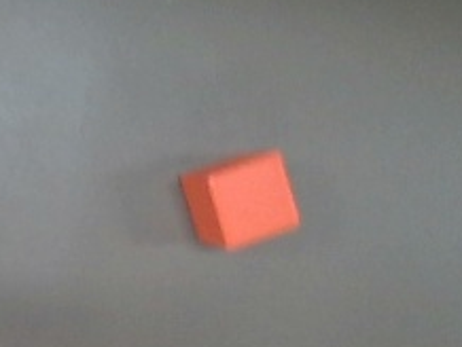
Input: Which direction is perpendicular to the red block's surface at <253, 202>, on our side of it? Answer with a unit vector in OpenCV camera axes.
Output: [0.35, -0.04, -0.94]
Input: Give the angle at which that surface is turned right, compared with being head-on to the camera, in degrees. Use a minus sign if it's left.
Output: 22
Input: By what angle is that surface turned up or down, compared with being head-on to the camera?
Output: 0 degrees
